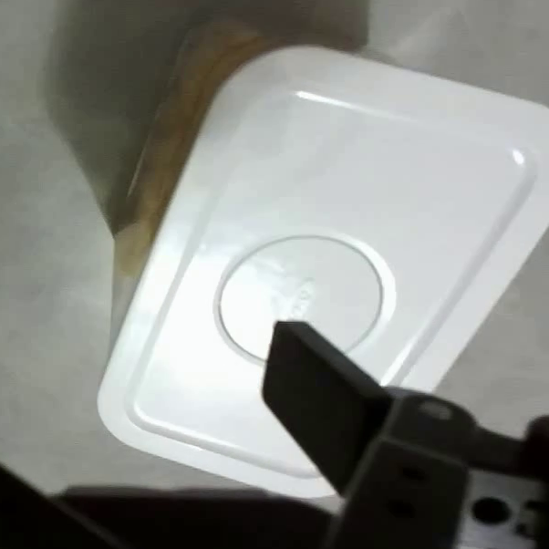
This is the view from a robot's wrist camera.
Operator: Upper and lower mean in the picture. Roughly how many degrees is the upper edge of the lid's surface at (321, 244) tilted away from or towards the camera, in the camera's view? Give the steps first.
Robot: Normal (right, down, forward): x=0.19, y=0.46, z=-0.87
Result: Towards the camera by 26 degrees.
